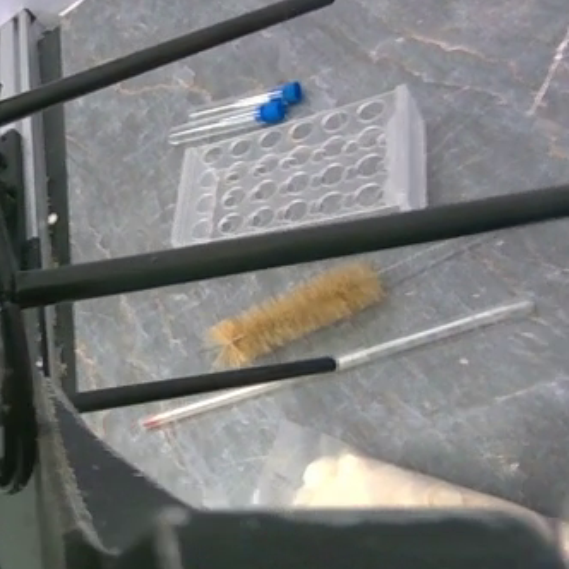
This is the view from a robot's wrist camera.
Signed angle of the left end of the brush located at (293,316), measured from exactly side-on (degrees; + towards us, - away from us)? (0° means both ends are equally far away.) -6
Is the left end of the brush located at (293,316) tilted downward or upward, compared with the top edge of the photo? Downward
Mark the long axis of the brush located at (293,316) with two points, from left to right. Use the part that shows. (215,354) and (378,275)
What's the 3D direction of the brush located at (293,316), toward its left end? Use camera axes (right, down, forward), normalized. [-0.88, 0.47, 0.09]
